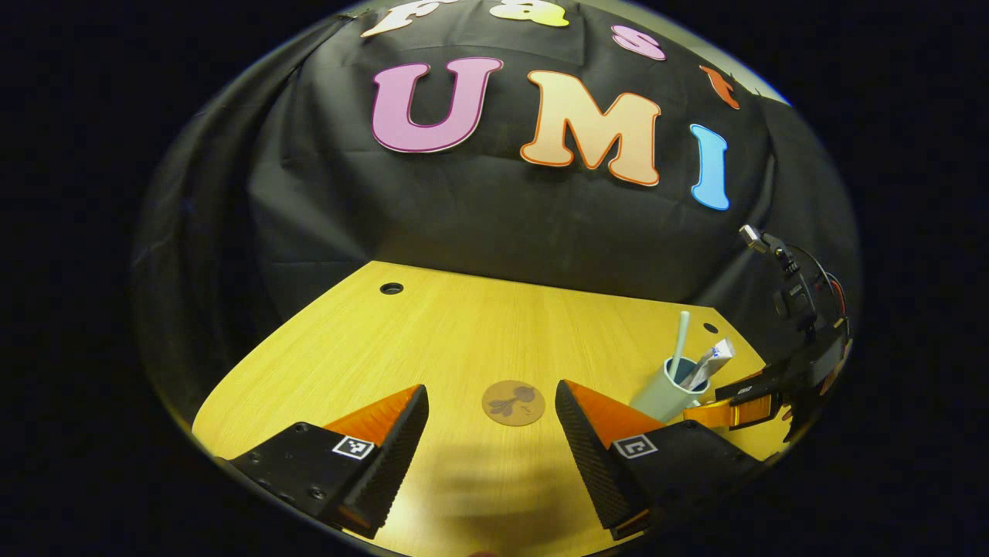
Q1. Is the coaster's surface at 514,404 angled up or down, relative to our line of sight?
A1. Up

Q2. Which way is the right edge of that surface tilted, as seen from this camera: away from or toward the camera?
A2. Away

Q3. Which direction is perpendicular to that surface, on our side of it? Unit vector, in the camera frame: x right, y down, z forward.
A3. x=0.12, y=-0.90, z=-0.42

